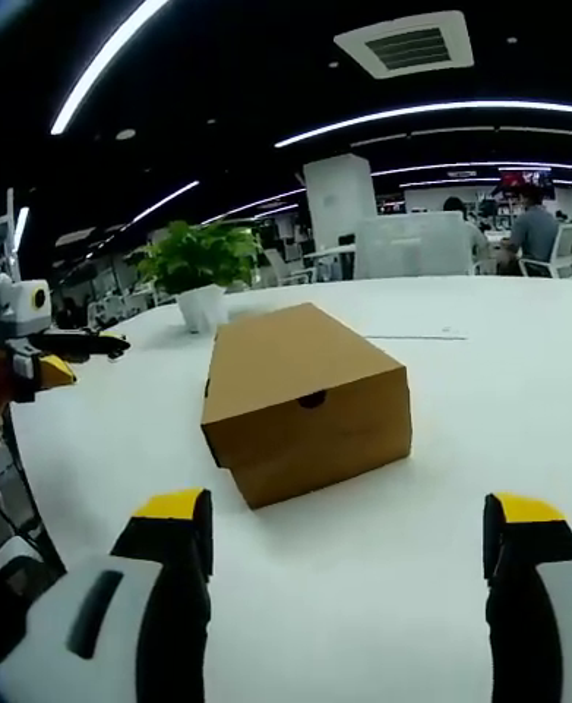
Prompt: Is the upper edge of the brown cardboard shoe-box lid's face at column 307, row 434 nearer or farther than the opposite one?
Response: Nearer

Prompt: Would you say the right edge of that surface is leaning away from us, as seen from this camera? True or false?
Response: True

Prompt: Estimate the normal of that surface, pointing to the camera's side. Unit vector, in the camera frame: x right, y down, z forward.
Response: [0.17, 0.30, -0.94]

